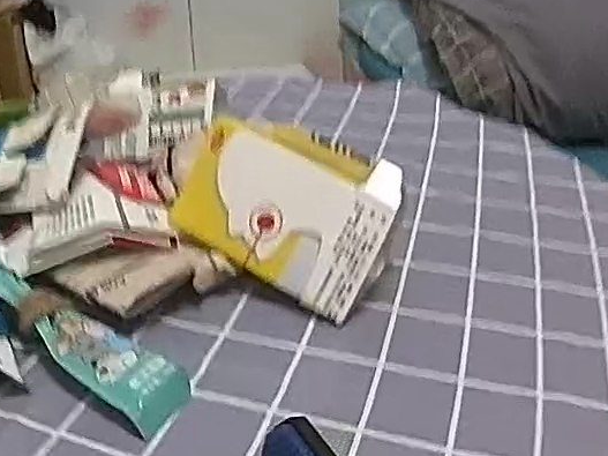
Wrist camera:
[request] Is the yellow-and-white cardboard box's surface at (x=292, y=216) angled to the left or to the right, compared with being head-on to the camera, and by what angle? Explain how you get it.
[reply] Normal (right, down, forward): x=-0.21, y=-0.09, z=-0.97
Result: left by 13°
